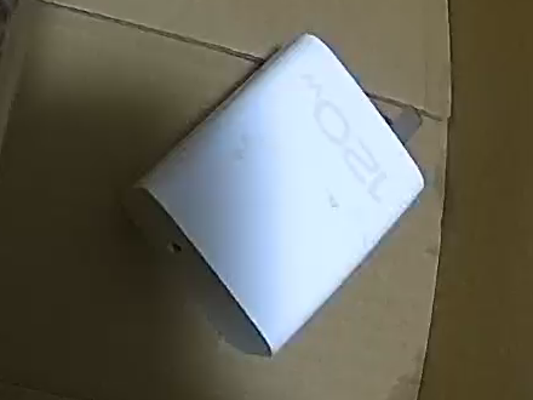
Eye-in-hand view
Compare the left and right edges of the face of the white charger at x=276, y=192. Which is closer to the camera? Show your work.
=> Normal (right, down, forward): [0.38, -0.18, -0.91]
Result: Left
